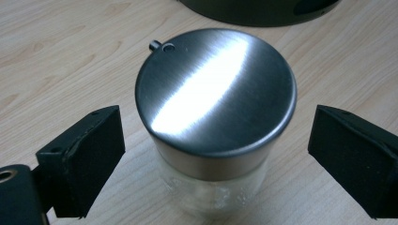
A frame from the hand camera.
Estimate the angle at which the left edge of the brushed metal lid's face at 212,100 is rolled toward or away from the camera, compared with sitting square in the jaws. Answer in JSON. {"direction": "away", "degrees": 2}
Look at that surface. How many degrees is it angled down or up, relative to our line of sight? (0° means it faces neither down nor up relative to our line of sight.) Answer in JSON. {"direction": "up", "degrees": 31}
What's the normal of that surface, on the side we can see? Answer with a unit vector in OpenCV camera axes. (-0.03, -0.47, -0.88)
